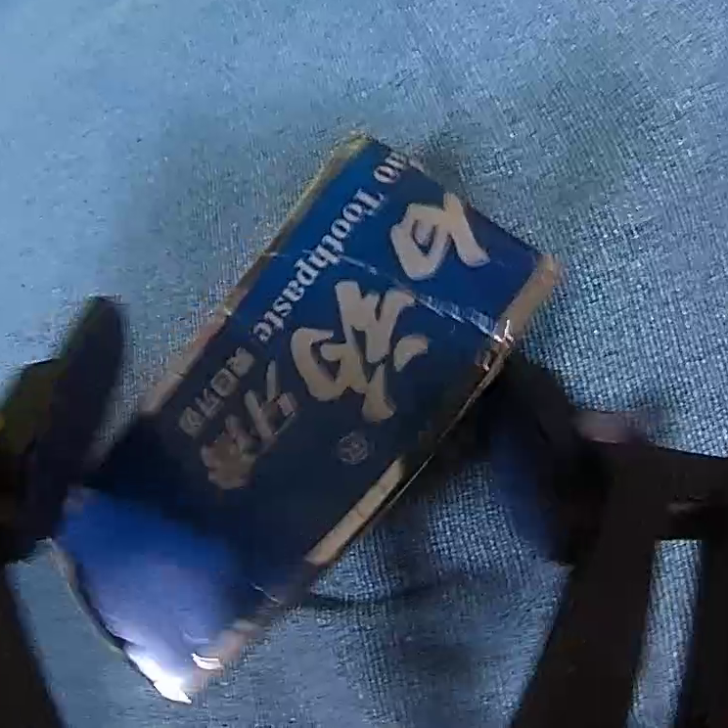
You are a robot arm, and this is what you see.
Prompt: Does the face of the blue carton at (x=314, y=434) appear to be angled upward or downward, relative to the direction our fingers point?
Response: up

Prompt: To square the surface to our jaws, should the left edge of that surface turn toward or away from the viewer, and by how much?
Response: turn it toward the viewer by 12 degrees

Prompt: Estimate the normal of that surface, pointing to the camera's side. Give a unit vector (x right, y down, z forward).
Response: x=-0.07, y=-0.10, z=-0.99

